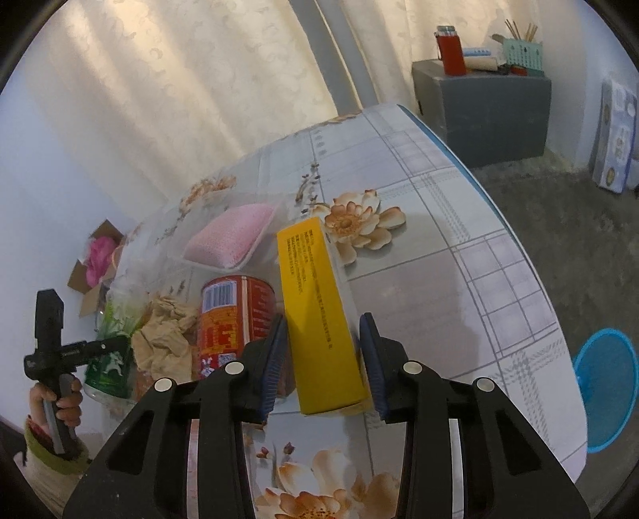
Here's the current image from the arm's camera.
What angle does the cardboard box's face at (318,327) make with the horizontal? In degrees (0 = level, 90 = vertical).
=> 2°
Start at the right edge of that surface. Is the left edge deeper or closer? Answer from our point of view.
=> deeper
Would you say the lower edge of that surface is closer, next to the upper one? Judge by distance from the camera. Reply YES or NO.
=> YES
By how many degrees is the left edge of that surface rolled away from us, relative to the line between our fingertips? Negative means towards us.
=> 17
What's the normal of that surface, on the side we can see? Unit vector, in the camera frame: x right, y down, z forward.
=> (-0.31, -0.58, -0.75)
